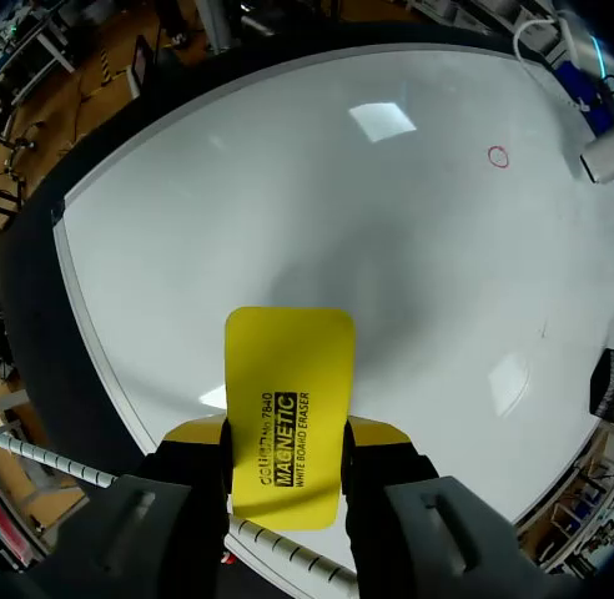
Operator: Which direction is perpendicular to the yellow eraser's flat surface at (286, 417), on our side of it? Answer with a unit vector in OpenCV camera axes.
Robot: [0.07, -0.07, -0.99]
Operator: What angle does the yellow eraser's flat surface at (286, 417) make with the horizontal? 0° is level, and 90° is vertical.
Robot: 4°
